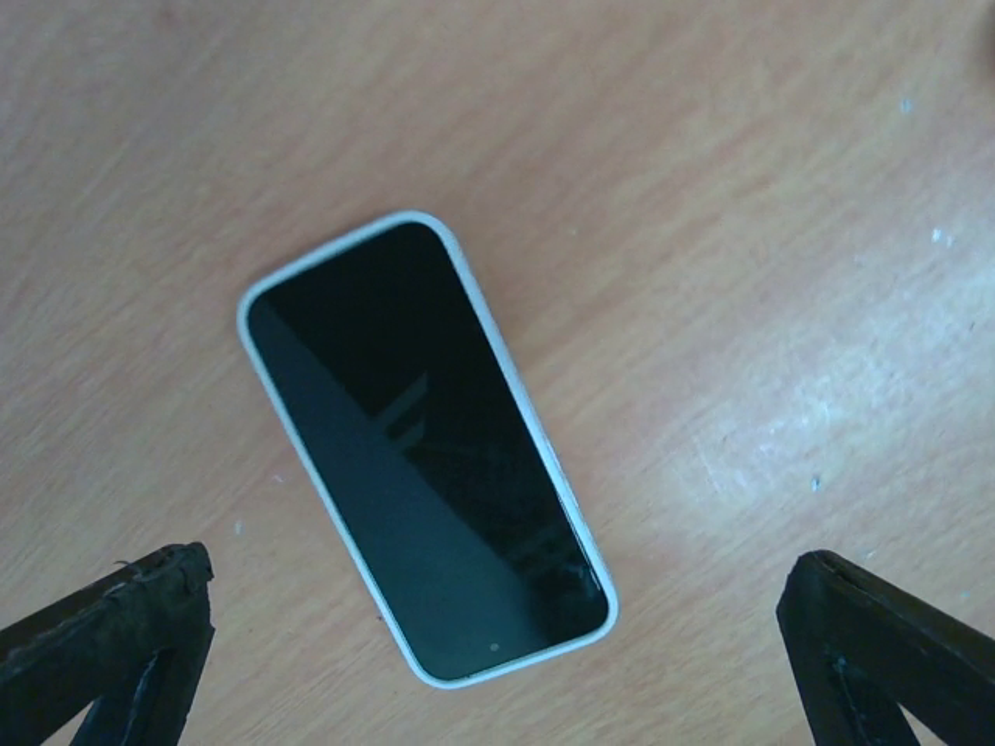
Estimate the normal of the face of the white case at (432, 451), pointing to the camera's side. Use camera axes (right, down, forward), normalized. (-0.08, 0.19, -0.98)
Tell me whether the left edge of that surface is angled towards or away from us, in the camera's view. away
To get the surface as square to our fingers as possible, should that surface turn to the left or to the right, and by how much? turn it right by 5°
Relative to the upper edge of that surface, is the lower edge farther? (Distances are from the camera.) yes
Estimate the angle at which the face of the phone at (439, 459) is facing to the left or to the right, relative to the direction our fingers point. left by 5°
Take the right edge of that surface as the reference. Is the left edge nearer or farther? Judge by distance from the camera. farther
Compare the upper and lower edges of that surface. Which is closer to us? upper
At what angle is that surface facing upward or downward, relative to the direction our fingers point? up by 15°
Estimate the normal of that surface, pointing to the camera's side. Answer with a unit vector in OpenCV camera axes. (-0.08, 0.19, -0.98)
